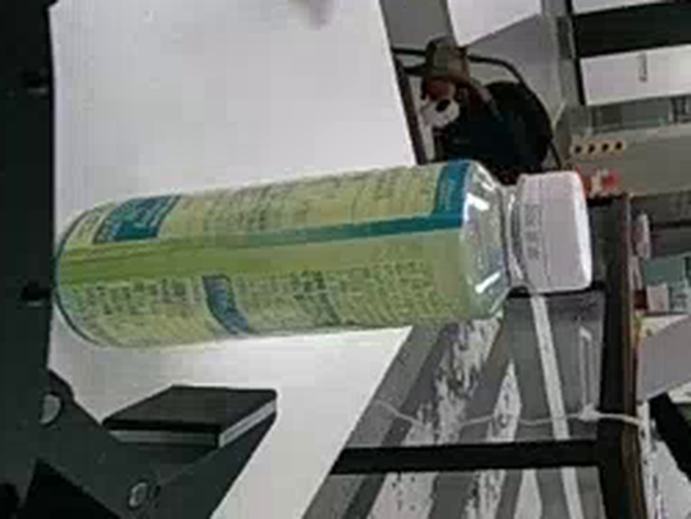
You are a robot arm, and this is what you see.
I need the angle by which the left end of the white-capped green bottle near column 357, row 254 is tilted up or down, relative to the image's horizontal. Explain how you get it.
Ends: left column 59, row 283; right column 589, row 231
Result: Down by 6 deg
